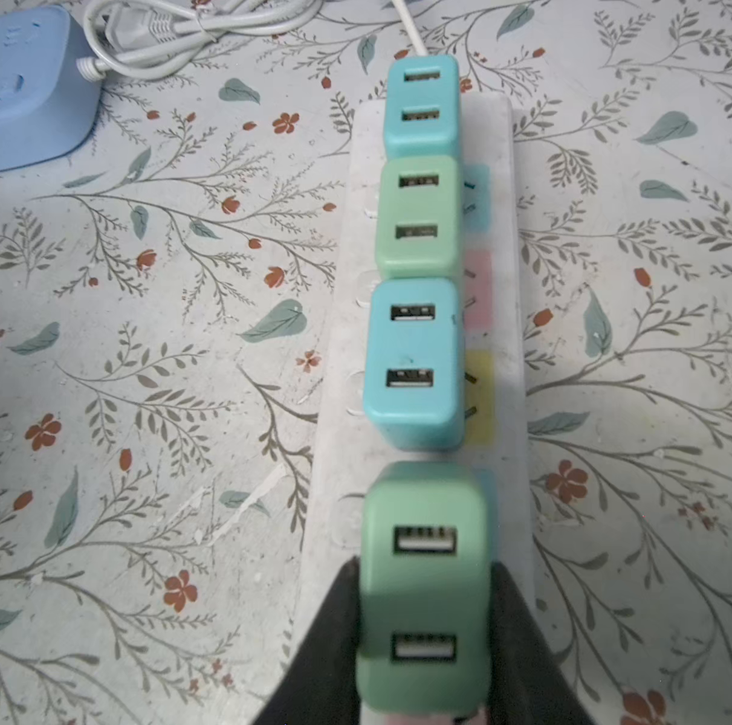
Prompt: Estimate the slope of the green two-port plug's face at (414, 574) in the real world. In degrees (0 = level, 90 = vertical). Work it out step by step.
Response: Normal (right, down, forward): (-0.16, -0.19, -0.97)
Up: (-0.24, -0.33, -0.91)
Result: 10 degrees.

